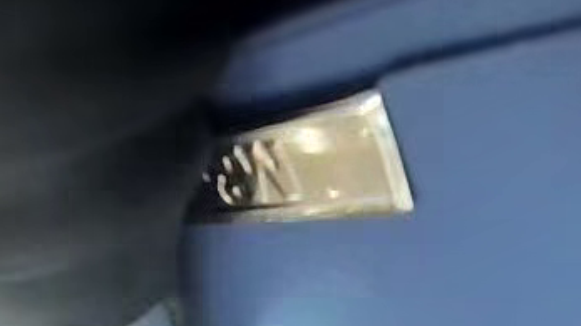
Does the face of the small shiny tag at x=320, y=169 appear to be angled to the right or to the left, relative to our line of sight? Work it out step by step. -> Normal (right, down, forward): (-0.52, 0.42, -0.74)
Result: Left.
